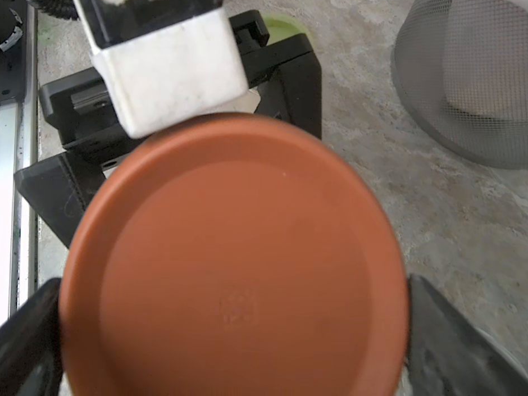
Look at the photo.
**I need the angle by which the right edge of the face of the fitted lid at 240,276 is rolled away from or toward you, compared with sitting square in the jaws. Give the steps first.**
Normal (right, down, forward): (0.10, 0.22, -0.97)
Line between the fingertips: (1.00, -0.01, 0.10)
Result: 0 degrees

